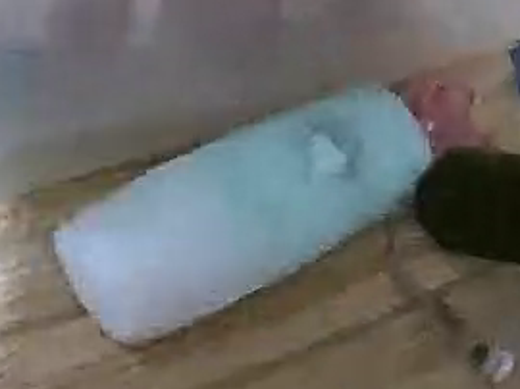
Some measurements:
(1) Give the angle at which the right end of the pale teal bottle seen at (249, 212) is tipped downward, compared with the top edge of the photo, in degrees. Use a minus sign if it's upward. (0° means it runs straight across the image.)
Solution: -27
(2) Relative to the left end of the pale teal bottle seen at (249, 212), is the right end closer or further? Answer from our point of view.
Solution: further
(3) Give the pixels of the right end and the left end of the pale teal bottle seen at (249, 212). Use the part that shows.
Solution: (419, 121) and (75, 299)
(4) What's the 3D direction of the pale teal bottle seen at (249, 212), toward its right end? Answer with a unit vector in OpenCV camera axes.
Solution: x=0.73, y=-0.36, z=0.58
